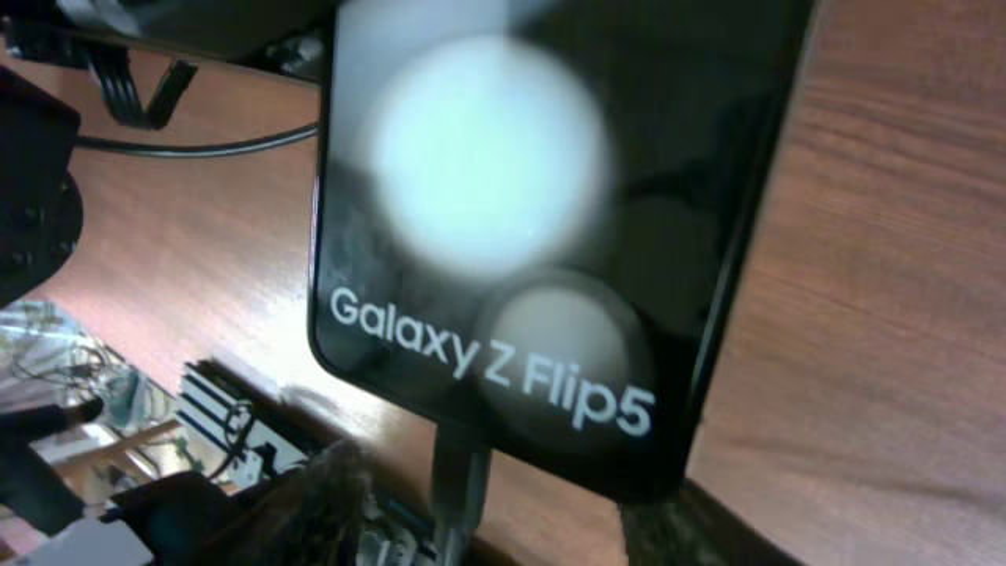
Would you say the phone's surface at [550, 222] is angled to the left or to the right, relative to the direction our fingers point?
to the left
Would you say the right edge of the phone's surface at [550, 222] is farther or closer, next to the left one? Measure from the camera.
closer
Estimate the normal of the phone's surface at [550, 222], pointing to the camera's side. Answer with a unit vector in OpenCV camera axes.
[-0.44, 0.13, -0.89]
